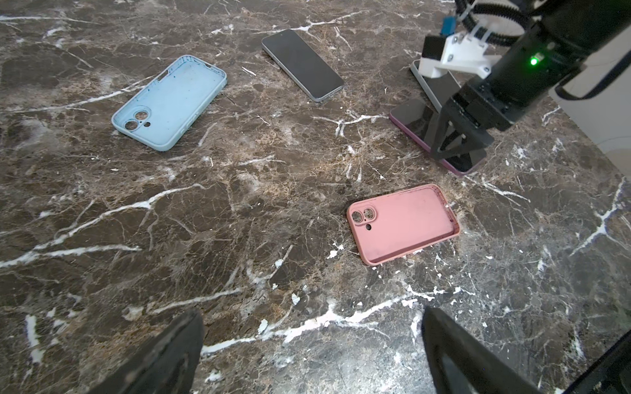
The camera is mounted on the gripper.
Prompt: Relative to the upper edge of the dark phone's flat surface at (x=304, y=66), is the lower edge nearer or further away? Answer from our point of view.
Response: Nearer.

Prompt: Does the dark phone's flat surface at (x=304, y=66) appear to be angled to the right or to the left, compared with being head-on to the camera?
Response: Right.

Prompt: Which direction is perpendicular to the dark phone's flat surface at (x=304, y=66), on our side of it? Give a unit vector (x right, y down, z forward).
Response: (0.18, -0.41, -0.90)

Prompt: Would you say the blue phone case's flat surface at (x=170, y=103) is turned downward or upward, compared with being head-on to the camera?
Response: Up.

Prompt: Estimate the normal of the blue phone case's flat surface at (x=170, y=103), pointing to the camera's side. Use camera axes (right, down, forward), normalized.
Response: (0.18, -0.42, -0.89)

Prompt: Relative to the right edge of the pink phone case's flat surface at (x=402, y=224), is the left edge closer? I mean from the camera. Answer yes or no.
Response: Yes.

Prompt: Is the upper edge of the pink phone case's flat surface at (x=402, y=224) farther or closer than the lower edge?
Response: Farther.

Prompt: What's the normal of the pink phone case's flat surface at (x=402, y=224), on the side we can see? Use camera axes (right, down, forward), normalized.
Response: (0.20, -0.42, -0.89)

